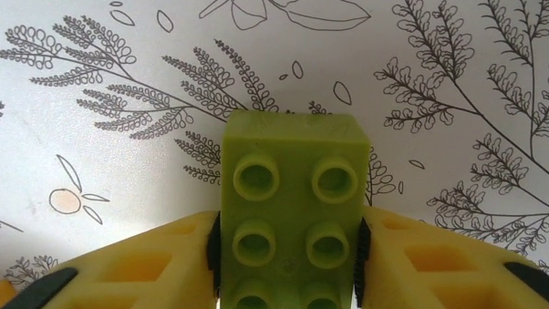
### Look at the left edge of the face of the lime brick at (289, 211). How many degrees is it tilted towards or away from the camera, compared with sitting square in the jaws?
0°

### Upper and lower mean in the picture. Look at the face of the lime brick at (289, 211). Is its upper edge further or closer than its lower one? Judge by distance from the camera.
closer

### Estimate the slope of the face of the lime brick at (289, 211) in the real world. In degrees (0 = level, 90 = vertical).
2°

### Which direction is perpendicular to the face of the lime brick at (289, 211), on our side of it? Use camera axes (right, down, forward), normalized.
(-0.02, 0.38, -0.92)

